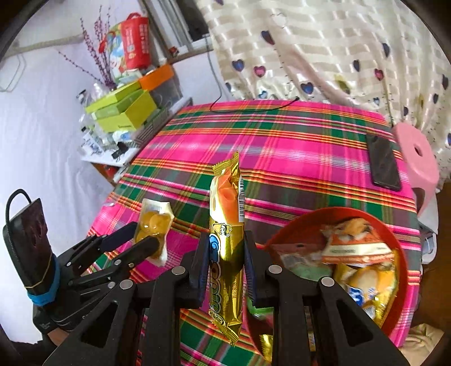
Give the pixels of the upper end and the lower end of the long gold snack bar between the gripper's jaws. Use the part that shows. (227,152) and (225,345)
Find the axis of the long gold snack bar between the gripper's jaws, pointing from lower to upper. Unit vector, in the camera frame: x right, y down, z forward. x=0.01, y=-0.97, z=0.23
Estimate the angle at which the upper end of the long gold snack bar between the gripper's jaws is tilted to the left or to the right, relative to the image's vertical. 0 degrees
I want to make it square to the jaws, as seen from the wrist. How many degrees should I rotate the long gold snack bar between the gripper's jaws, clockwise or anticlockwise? 0 degrees
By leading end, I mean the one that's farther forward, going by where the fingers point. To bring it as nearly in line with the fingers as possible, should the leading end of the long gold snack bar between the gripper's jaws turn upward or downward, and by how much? turn it downward by 65 degrees
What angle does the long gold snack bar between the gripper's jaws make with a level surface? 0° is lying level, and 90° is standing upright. 26 degrees
